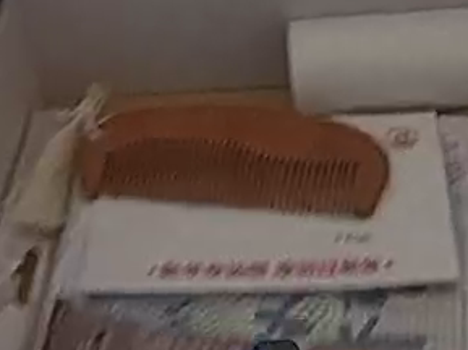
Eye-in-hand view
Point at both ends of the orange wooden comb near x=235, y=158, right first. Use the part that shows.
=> x=389, y=170 and x=80, y=144
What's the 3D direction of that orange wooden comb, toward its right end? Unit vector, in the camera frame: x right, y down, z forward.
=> (0.98, 0.09, -0.19)
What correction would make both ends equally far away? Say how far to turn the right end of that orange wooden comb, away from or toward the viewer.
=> turn it away from the viewer by 11 degrees
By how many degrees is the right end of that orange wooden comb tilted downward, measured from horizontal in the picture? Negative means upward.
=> 5
